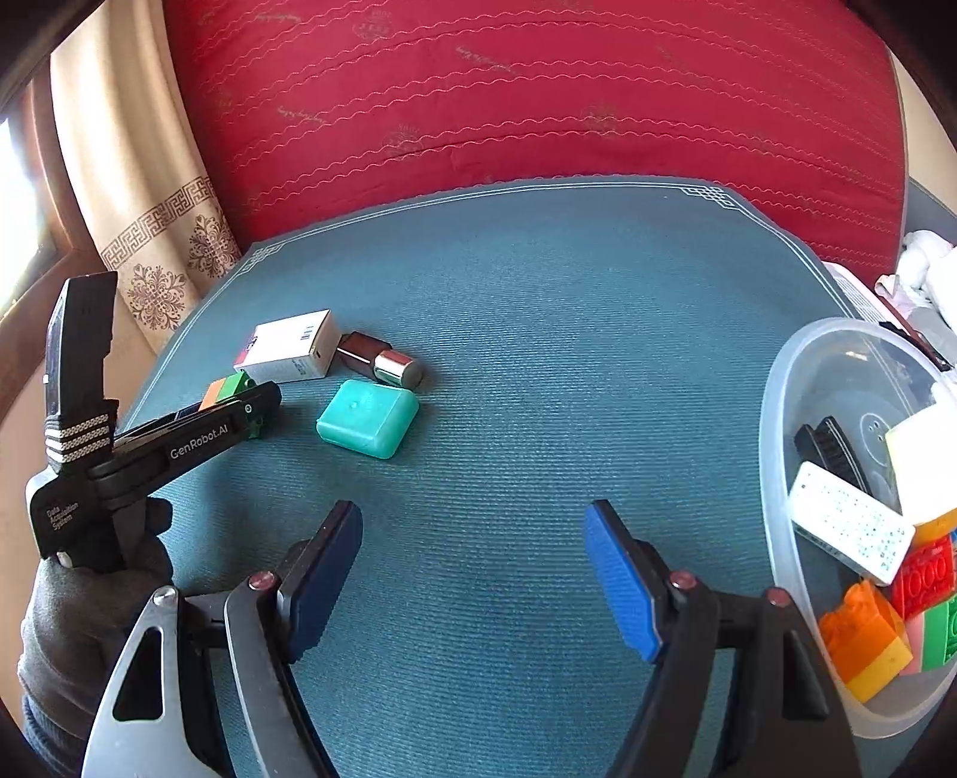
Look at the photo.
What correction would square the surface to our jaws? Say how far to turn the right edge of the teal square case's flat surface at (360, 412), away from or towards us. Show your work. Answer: Normal (right, down, forward): [-0.19, -0.66, -0.72]
Line between the fingertips: [1.00, 0.00, 0.02]
Result: Turn it away from us by 12°
